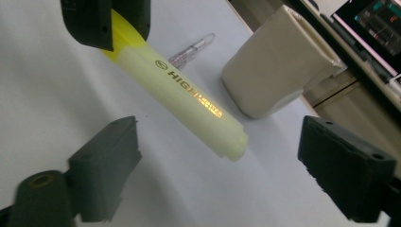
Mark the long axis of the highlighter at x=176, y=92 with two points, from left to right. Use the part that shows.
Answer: x=100, y=21 and x=243, y=154
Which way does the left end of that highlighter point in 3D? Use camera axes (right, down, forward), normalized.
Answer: [-0.73, -0.68, 0.03]
